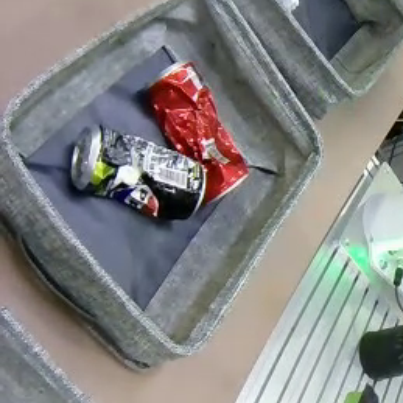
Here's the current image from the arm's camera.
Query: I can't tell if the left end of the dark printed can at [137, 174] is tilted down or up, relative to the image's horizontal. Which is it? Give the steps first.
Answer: Ends: left [73, 148]; right [202, 200]
Result: up
